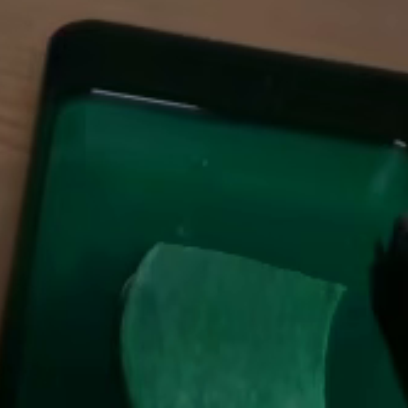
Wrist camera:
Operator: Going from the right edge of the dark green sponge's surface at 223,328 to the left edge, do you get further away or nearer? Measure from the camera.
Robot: Nearer.
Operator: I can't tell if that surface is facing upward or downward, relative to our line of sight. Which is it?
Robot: Up.
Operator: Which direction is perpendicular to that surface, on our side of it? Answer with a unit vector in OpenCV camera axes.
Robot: (0.22, -0.50, -0.84)
